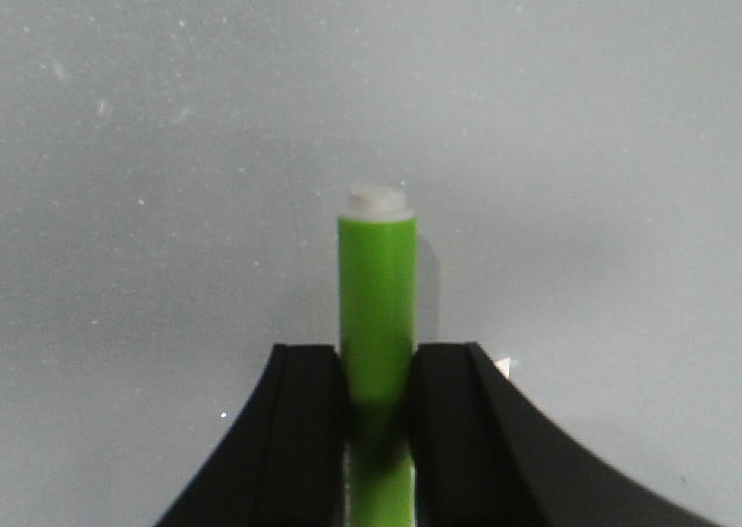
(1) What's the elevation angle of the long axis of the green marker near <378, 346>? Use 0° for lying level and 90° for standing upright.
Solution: 7°.
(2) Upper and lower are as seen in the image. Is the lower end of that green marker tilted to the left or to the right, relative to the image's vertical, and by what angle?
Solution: Right by 1°.
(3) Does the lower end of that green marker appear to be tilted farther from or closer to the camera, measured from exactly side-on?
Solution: Farther.
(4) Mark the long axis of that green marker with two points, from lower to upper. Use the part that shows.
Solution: <380, 526> and <377, 187>
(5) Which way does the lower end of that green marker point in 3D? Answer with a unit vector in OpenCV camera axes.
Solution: (0.01, 0.95, 0.31)
